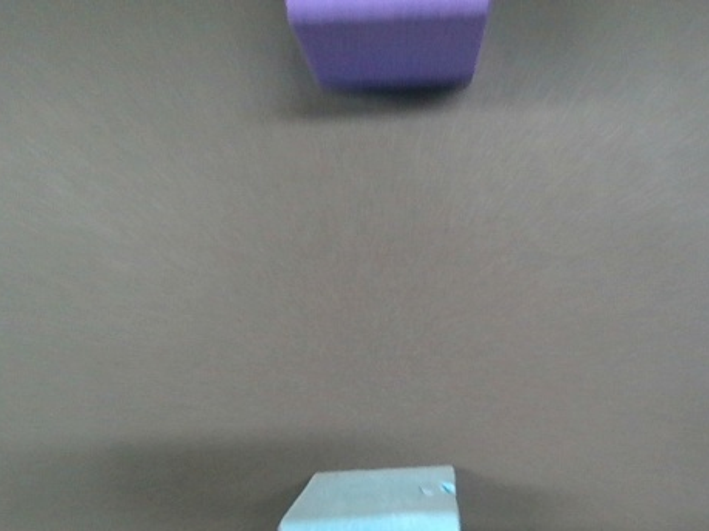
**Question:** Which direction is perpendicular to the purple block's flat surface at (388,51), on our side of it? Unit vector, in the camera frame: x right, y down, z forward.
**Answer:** (0.05, 0.99, -0.11)

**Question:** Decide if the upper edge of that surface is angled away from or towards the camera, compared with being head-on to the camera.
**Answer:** Towards the camera.

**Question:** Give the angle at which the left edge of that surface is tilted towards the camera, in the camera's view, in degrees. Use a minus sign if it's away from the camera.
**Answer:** 6

